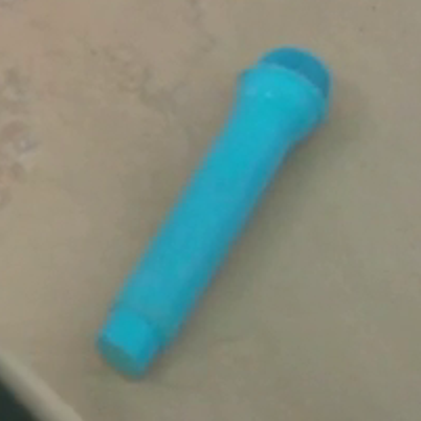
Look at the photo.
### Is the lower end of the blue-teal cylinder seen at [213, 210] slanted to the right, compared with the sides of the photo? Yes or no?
no

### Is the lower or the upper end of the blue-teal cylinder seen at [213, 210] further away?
the upper end

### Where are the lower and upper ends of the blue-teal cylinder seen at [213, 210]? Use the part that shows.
[112, 365] and [314, 54]

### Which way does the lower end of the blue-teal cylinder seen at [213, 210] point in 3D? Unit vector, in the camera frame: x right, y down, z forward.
[-0.46, 0.70, -0.54]

